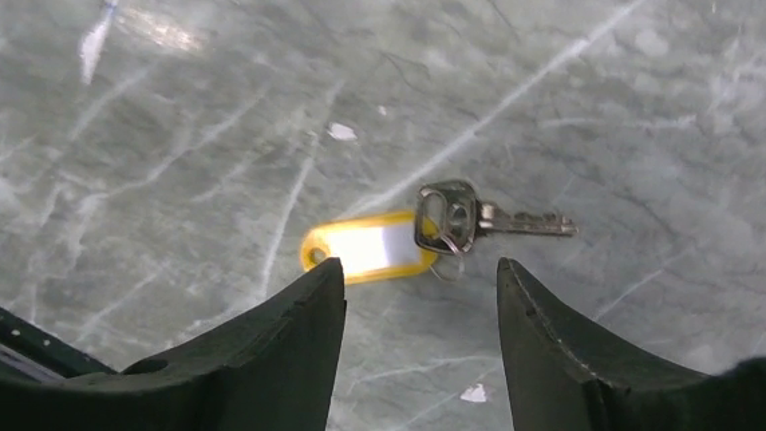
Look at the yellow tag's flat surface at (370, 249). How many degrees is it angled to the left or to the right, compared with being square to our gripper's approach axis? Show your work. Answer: Normal (right, down, forward): [-0.19, 0.28, -0.94]
Fingers: [0.07, -0.78, 0.62]
Result: 6 deg left
